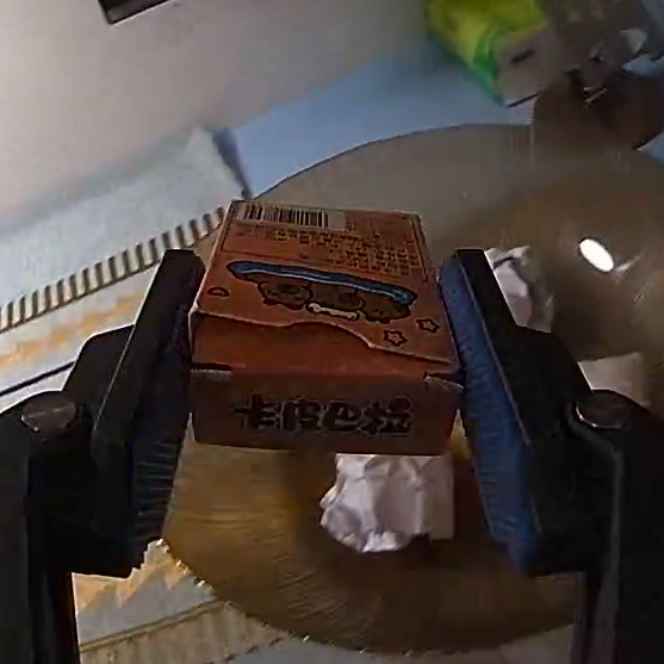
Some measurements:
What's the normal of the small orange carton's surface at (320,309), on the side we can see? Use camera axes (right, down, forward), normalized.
(0.08, -0.76, -0.65)
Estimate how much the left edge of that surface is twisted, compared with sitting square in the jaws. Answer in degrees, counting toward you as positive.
4
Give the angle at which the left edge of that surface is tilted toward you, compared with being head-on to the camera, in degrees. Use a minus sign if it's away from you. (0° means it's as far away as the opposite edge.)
7
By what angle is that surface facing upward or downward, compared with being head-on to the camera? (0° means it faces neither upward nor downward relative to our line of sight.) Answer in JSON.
{"direction": "up", "degrees": 51}
